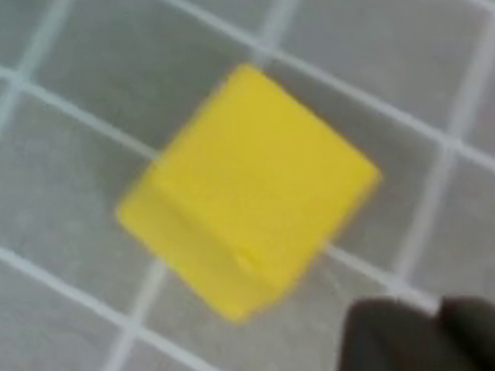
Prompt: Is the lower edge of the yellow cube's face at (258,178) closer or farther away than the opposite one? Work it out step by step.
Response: Normal (right, down, forward): [0.30, -0.28, -0.91]
Result: closer

